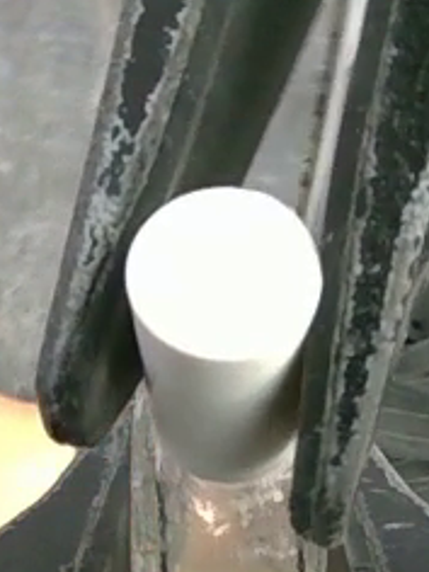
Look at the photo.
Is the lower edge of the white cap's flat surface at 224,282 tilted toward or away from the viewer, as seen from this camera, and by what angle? Toward by 11 deg.
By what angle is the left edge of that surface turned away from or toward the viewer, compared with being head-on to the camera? Away by 4 deg.
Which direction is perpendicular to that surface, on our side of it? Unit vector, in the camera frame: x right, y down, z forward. [-0.08, -0.19, -0.98]
